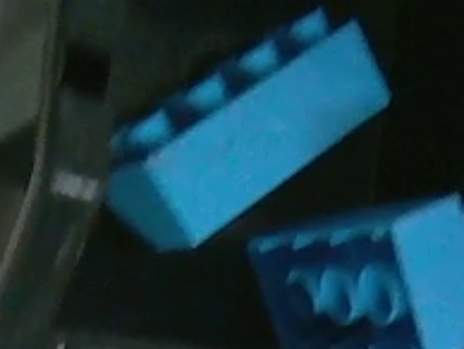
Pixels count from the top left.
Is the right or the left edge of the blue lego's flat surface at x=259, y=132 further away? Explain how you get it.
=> Normal (right, down, forward): [0.49, -0.08, -0.87]
Result: Right
